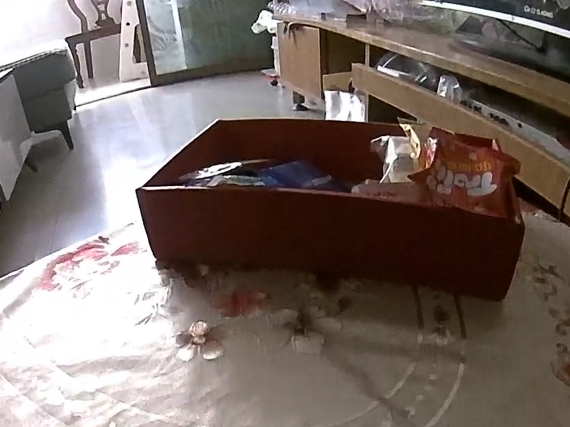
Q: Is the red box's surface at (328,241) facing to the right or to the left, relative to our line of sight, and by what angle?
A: 13 deg left
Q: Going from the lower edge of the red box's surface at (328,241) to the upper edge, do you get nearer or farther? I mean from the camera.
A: nearer
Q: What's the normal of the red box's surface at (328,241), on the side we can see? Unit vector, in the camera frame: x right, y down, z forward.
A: x=-0.25, y=0.46, z=-0.85
